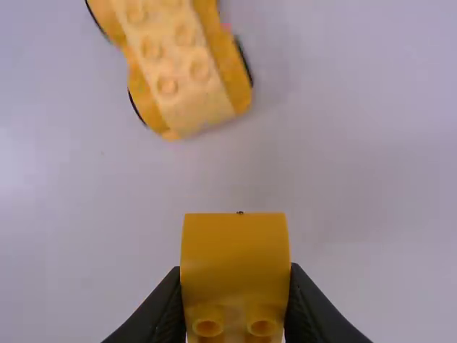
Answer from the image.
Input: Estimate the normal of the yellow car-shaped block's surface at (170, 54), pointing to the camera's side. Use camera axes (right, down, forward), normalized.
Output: [-0.04, 0.19, -0.98]
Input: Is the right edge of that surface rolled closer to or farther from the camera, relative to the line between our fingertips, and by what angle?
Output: closer to the camera by 1 deg
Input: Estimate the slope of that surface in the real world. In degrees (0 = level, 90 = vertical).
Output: 0 deg
